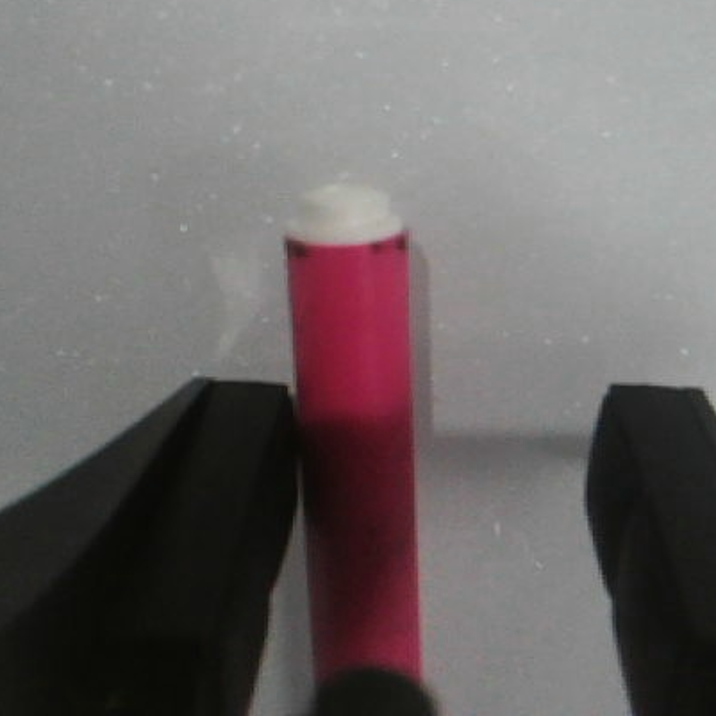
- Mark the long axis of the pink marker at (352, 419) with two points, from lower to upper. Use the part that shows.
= (364, 683) and (341, 184)
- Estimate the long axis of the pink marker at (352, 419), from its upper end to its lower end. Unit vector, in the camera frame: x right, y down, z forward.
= [0.05, 0.94, 0.35]
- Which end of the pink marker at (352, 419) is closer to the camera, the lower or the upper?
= the upper end
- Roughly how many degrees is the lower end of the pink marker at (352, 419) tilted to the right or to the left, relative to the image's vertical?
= to the right by 3°
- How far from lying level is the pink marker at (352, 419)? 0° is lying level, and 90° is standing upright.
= 2°
